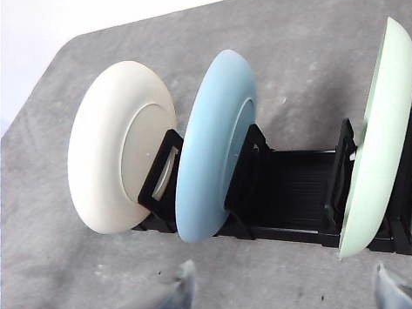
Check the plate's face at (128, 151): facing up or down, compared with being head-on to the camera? down
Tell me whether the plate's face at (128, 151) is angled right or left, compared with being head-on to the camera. right
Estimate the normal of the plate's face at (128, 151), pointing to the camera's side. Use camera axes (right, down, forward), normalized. [0.92, 0.19, -0.35]
